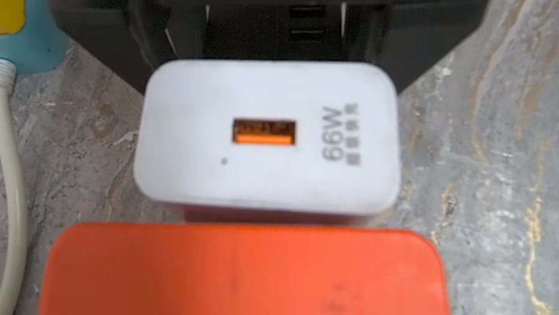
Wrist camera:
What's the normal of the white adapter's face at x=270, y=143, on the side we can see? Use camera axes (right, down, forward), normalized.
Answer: x=0.00, y=-0.23, z=-0.97
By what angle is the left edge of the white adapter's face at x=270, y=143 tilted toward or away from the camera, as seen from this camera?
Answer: 1° away
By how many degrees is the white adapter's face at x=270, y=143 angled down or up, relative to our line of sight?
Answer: 15° up
